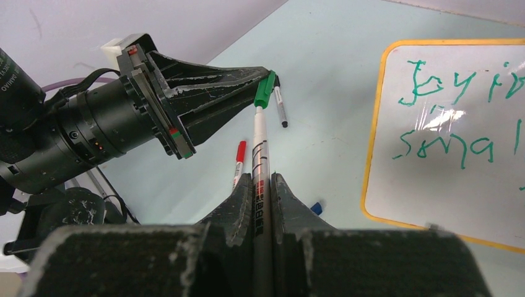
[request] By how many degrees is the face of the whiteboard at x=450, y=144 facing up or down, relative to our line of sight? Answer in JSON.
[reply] {"direction": "down", "degrees": 12}
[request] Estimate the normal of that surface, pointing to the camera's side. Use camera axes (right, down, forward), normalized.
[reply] (-0.40, 0.22, -0.89)
